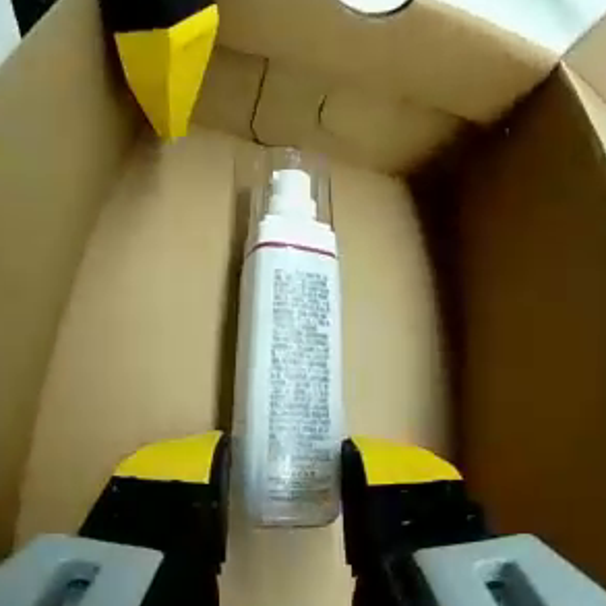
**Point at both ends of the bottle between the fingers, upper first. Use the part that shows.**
(295, 151) and (280, 526)

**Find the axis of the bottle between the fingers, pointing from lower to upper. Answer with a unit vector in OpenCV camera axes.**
x=0.02, y=-0.92, z=0.39

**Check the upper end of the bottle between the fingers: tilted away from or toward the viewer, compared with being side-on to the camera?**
Away

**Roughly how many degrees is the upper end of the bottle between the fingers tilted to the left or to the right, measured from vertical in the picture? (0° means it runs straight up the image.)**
Right by 2 deg

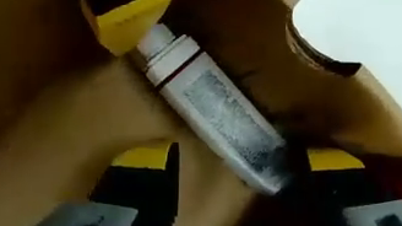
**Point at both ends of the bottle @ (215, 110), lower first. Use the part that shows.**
(285, 185) and (149, 30)

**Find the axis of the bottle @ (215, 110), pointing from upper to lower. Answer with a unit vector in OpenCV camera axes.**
x=0.64, y=0.75, z=0.15

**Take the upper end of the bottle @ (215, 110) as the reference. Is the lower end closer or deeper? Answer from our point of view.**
Deeper

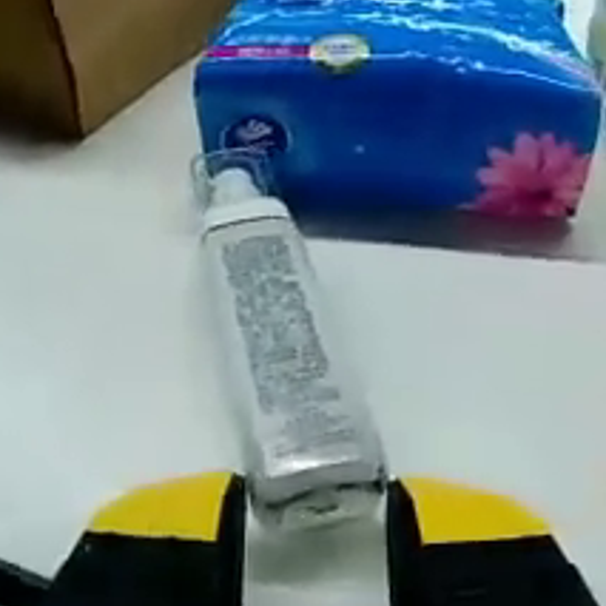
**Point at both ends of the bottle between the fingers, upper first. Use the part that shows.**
(228, 150) and (329, 527)

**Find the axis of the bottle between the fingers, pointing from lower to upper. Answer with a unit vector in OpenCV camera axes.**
x=-0.23, y=-0.70, z=0.68

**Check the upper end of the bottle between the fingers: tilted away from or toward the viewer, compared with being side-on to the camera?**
Away

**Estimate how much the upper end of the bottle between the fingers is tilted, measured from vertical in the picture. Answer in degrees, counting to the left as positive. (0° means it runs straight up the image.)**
15

